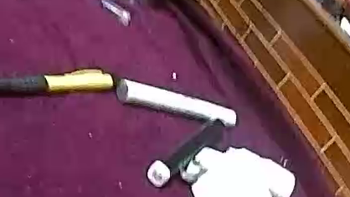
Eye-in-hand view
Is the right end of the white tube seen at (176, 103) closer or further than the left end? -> Further.
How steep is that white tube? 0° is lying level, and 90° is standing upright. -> 2°.
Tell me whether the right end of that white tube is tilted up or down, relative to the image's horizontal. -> Down.
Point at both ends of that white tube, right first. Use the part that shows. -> (236, 118) and (115, 89)
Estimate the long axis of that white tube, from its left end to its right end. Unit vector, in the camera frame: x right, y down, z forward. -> [0.66, 0.15, 0.74]
